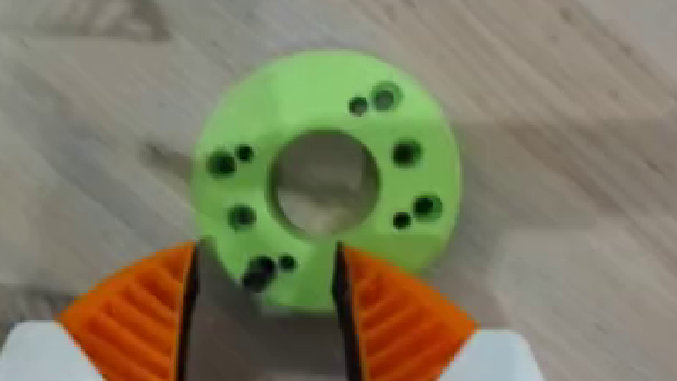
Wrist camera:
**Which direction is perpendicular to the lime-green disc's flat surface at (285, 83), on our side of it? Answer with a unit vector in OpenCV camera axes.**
(0.01, 0.03, -1.00)

